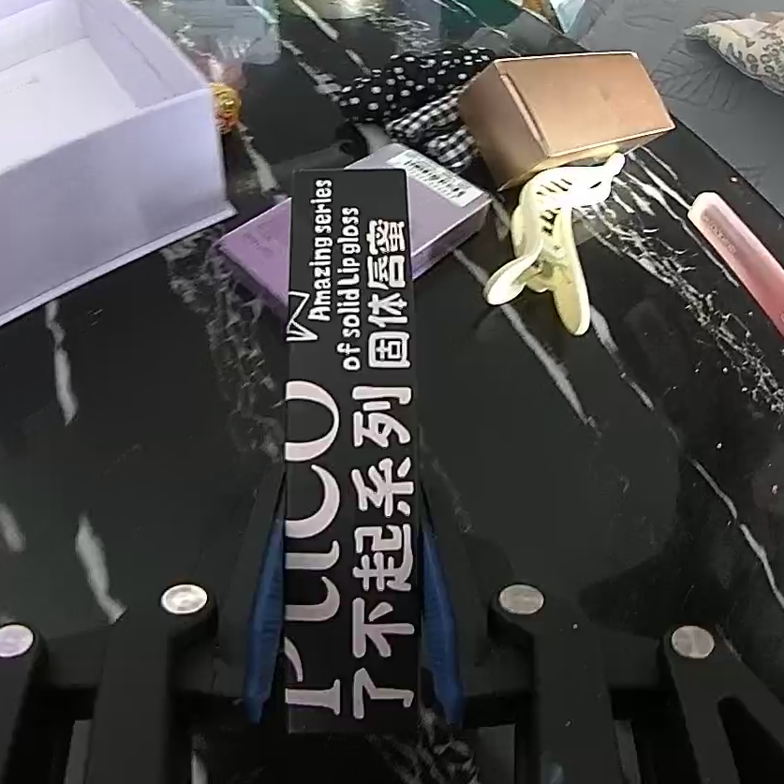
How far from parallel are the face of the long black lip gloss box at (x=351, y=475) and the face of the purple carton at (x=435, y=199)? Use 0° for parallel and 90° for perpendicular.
18 degrees
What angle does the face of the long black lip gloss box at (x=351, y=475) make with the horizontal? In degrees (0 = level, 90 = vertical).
19 degrees
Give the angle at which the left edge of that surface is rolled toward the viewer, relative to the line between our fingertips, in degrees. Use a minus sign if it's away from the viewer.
-2
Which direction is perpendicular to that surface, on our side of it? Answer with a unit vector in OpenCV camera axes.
(0.05, -0.20, -0.98)
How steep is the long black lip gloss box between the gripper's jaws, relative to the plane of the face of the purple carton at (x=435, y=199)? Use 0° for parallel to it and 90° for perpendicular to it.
18 degrees
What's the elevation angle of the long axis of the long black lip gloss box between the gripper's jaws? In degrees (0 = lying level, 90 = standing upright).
18 degrees
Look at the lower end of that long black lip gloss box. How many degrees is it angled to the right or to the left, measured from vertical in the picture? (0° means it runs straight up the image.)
1 degree to the right
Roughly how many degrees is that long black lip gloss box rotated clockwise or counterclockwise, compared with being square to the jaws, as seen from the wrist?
2 degrees counterclockwise
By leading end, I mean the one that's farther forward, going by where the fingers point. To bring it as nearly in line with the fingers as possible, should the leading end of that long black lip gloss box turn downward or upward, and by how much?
Turn it 58 degrees downward
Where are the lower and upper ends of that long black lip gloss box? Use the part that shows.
(x=355, y=733) and (x=343, y=169)
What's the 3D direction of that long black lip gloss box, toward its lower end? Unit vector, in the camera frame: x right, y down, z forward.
(0.04, 0.98, -0.20)
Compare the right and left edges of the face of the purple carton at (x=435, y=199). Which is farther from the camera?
The right edge
